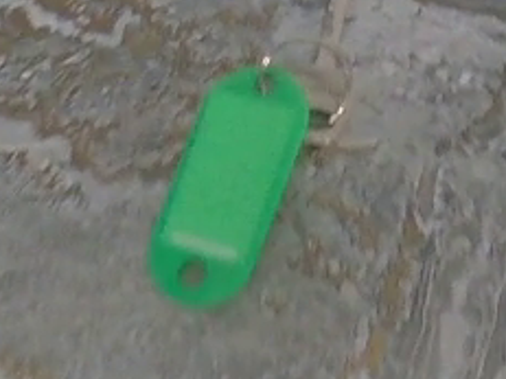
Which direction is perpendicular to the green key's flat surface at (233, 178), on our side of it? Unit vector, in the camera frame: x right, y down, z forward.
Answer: (-0.16, -0.33, -0.93)
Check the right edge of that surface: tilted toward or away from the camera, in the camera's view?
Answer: Toward.
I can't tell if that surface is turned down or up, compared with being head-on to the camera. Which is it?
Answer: Up.
